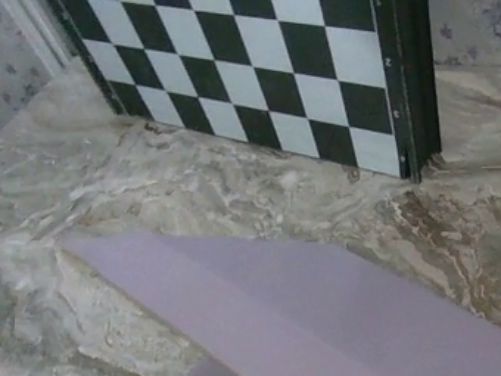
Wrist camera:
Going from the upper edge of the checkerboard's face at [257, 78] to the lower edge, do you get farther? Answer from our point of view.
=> yes
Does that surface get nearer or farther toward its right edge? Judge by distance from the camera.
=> nearer
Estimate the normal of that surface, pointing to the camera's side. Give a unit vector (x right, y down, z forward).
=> (-0.56, 0.66, -0.50)
